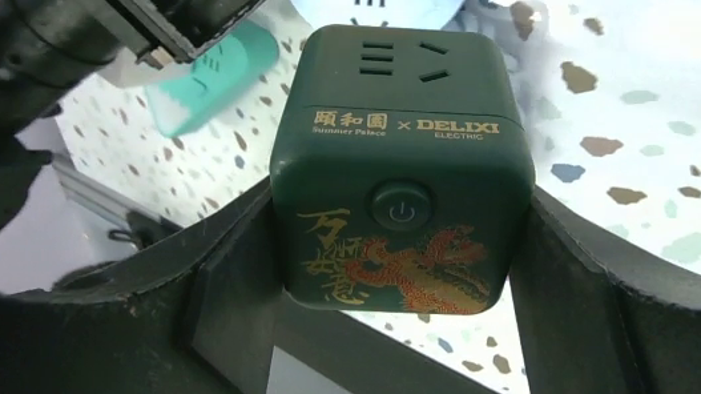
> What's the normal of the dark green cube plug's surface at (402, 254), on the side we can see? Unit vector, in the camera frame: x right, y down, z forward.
x=-0.12, y=0.63, z=-0.77
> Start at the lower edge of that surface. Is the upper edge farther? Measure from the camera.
No
